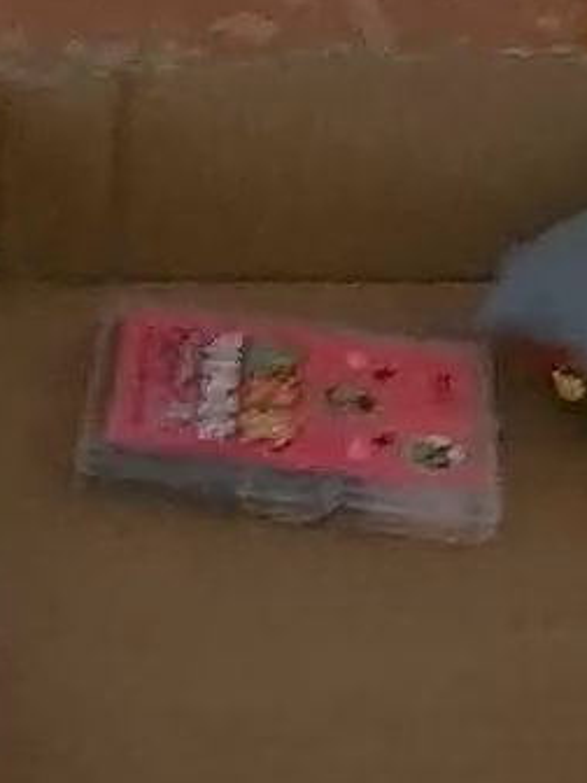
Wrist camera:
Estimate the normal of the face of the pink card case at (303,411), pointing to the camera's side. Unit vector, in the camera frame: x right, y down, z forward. x=0.13, y=-0.75, z=-0.65
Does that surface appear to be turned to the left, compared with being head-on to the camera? no
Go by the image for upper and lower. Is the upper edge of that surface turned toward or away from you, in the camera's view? away
